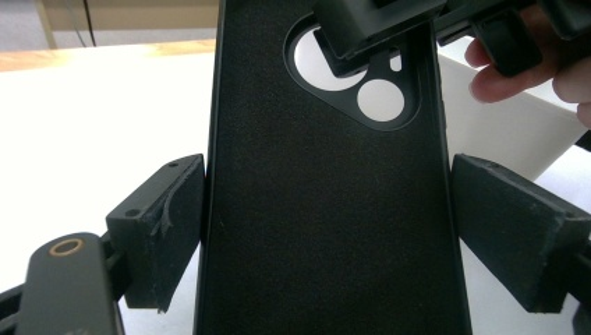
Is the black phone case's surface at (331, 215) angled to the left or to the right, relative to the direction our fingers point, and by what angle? right by 1°
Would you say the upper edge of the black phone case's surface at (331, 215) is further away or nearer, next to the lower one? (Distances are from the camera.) further away
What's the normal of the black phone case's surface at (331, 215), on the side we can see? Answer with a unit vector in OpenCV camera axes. x=0.01, y=-0.37, z=-0.93
